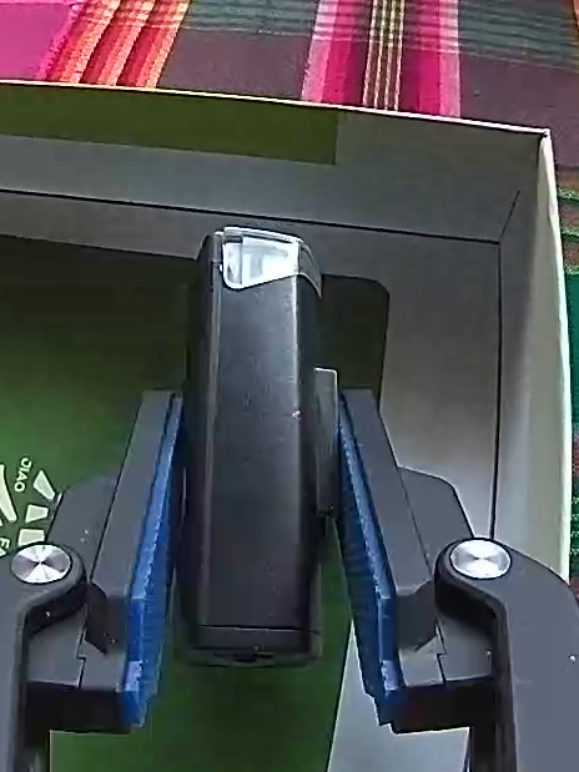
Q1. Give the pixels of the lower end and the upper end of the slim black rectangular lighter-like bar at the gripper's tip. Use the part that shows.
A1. x=249, y=665 and x=256, y=227

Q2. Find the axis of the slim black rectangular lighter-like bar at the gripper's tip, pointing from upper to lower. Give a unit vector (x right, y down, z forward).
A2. x=0.01, y=0.93, z=-0.36

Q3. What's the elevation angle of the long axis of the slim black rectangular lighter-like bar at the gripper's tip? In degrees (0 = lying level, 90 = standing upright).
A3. 2 deg

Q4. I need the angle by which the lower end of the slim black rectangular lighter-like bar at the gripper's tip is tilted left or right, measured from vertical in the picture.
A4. left by 1 deg

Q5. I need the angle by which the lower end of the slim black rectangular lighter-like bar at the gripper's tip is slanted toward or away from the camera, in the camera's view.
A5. toward by 18 deg

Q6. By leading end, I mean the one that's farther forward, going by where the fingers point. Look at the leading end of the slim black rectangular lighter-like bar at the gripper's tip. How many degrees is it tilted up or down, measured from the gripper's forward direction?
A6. up by 42 deg

